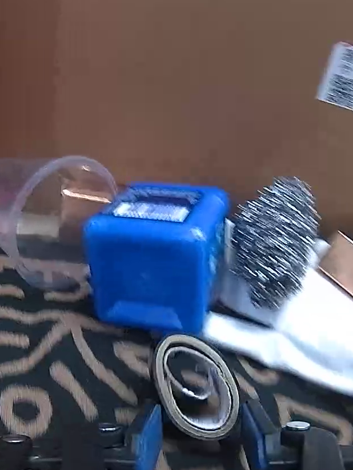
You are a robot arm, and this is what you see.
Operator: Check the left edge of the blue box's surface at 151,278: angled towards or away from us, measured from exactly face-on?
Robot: away from us
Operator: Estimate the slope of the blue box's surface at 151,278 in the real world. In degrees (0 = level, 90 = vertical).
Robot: 85 degrees
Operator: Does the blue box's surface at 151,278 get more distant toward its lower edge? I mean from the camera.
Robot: yep
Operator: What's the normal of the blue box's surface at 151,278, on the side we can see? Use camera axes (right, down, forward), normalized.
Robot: (-0.23, 0.42, -0.88)
